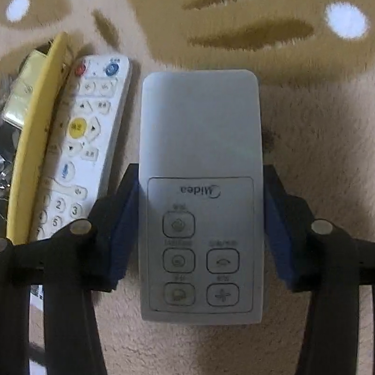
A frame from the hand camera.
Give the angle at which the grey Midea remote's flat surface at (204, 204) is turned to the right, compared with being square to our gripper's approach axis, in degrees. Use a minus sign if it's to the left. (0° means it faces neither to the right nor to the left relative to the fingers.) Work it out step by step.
Normal (right, down, forward): [-0.11, -0.03, -0.99]
Fingers: [0.04, -0.54, 0.84]
Result: -5

